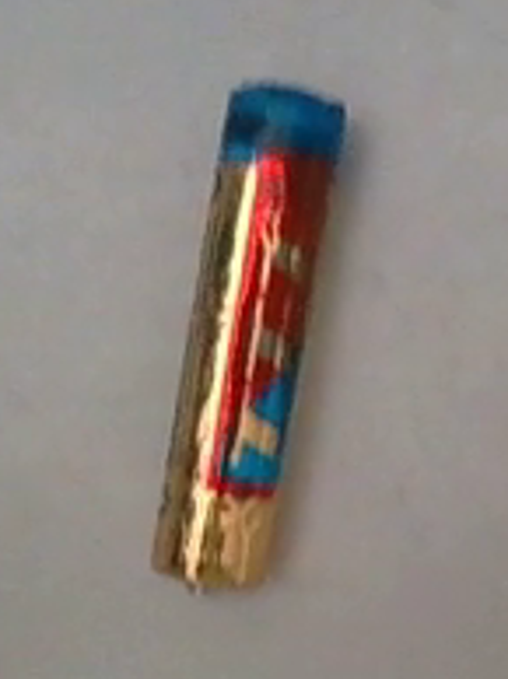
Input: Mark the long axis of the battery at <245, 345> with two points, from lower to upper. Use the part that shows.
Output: <208, 591> and <285, 85>
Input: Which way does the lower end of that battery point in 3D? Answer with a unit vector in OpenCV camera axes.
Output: x=-0.16, y=0.99, z=0.02
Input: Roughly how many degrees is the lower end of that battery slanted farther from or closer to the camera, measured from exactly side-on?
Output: Farther by 2°.
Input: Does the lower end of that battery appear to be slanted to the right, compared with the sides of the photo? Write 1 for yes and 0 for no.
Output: 0
